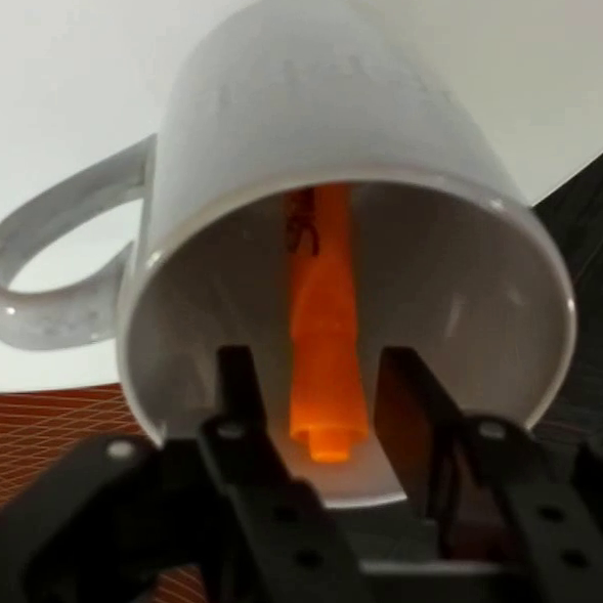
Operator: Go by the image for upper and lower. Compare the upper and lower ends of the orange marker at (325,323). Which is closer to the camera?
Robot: The lower end.
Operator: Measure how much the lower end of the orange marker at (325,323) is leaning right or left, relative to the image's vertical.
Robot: 2 degrees right.
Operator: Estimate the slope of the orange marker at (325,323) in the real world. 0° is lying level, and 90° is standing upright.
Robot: 61 degrees.
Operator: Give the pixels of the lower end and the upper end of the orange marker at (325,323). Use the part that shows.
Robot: (328,462) and (321,185)
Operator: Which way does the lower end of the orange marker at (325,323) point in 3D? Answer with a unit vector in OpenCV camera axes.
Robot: (0.01, 0.93, -0.38)
